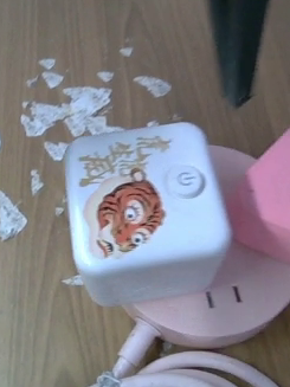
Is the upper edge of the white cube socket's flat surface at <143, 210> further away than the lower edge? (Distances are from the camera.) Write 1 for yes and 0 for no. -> 1
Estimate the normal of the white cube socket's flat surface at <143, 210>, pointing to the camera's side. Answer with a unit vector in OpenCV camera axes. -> [0.00, -0.42, -0.91]
